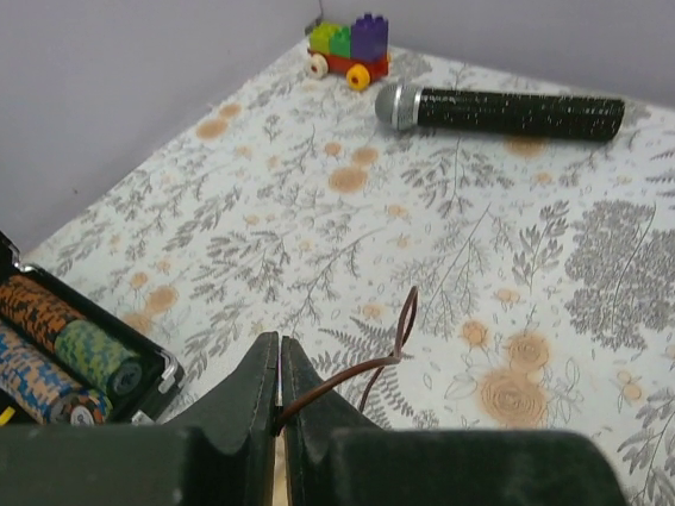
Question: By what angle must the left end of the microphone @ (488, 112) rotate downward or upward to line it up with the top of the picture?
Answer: turn it down by 4 deg

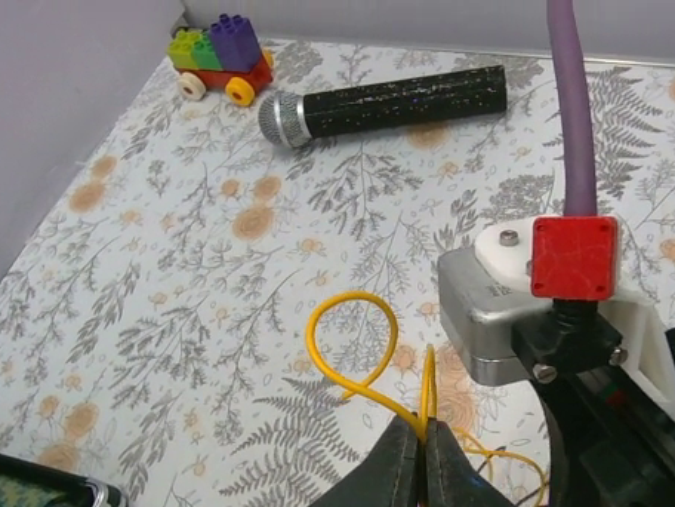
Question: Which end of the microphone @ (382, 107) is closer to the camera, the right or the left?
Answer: right

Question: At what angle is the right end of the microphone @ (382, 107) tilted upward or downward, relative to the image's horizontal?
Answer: up by 9 deg

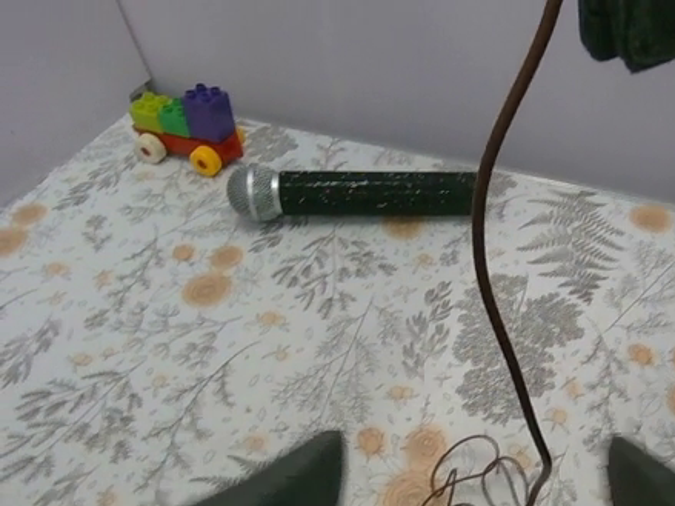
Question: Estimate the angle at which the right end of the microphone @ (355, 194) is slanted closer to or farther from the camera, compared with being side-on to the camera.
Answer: closer by 3 deg

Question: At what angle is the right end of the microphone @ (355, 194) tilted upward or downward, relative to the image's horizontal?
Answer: 0 deg

